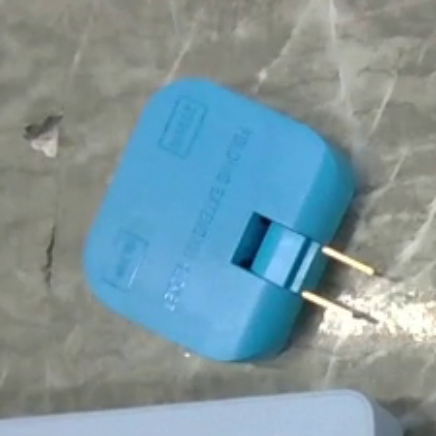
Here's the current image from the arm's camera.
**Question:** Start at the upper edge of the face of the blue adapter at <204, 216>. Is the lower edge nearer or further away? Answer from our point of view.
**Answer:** nearer

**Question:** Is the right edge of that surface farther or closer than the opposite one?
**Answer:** closer

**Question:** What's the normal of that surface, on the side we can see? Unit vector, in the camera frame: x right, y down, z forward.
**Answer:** (-0.49, -0.19, -0.85)

